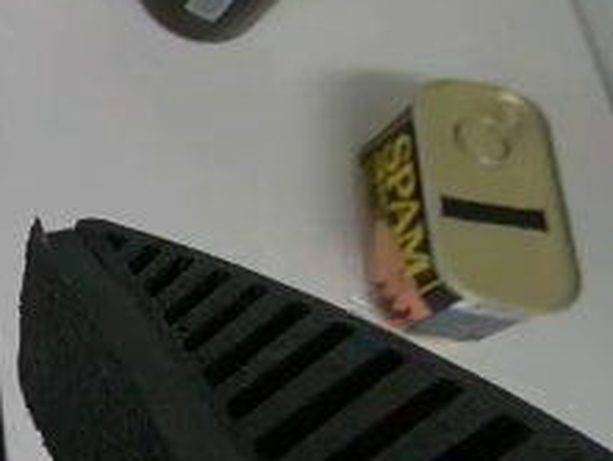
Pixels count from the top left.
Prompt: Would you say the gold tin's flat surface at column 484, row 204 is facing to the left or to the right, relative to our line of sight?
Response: right

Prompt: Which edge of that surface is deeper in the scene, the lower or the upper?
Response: upper

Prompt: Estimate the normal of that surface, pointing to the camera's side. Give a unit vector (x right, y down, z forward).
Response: x=0.42, y=-0.39, z=-0.82

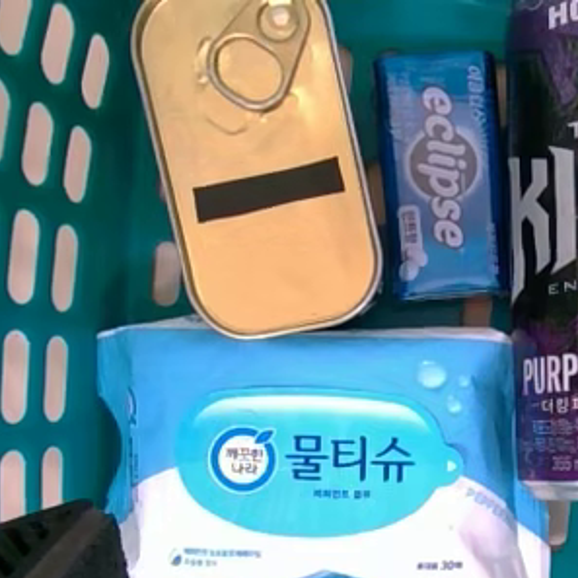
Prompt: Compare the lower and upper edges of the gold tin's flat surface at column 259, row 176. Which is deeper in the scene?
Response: upper

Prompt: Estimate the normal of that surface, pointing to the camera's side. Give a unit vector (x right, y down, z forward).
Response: x=-0.16, y=-0.14, z=-0.98

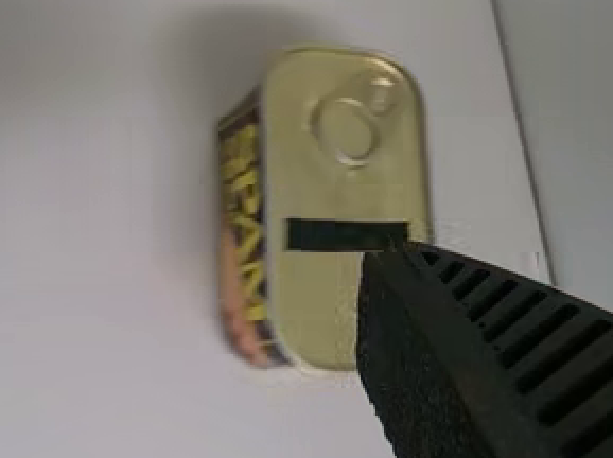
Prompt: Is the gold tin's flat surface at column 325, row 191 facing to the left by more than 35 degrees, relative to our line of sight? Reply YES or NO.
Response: NO

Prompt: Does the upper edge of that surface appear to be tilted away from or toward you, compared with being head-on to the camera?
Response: away

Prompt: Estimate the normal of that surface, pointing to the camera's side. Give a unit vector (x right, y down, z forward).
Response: x=0.40, y=-0.16, z=-0.90

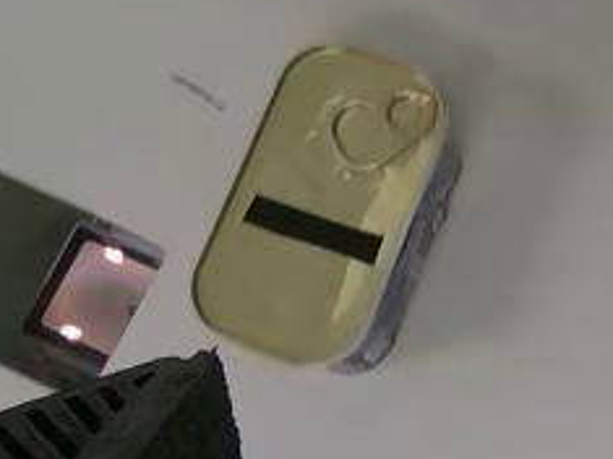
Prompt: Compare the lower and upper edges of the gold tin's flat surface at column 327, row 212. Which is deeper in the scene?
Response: upper

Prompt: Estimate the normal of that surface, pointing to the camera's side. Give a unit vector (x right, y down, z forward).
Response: x=-0.25, y=-0.29, z=-0.92

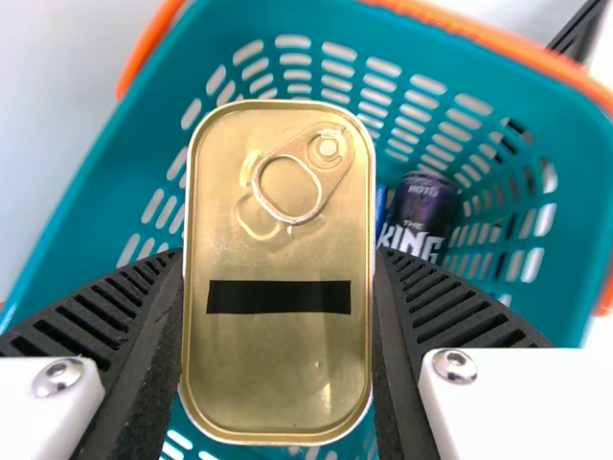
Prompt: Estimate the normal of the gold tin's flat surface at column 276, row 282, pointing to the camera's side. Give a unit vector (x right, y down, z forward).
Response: x=-0.01, y=-0.08, z=-1.00

